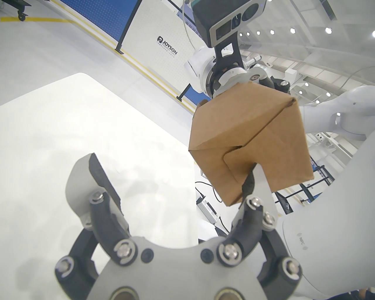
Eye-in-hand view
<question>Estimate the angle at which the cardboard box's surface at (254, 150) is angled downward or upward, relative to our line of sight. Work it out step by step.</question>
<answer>Normal (right, down, forward): [-0.07, 0.51, -0.86]
Result: 33° down</answer>
